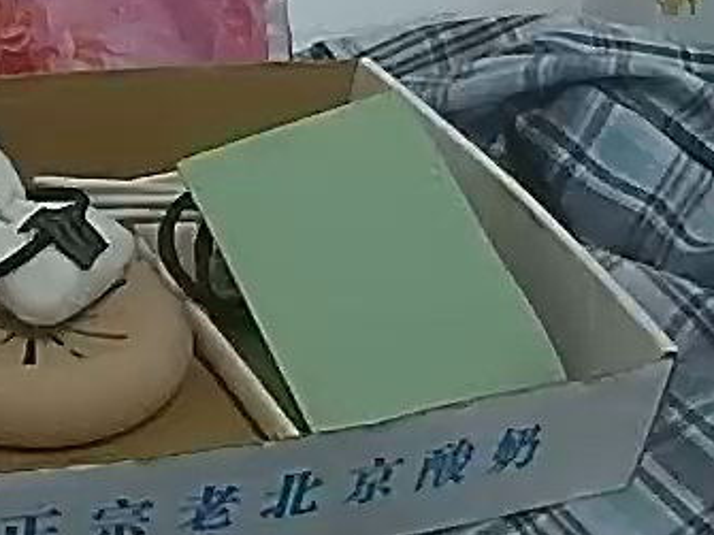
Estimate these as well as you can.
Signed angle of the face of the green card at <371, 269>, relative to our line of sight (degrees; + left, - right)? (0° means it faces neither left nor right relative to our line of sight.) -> -15
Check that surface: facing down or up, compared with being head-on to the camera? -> up
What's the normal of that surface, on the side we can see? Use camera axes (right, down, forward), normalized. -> x=0.21, y=-0.50, z=-0.84
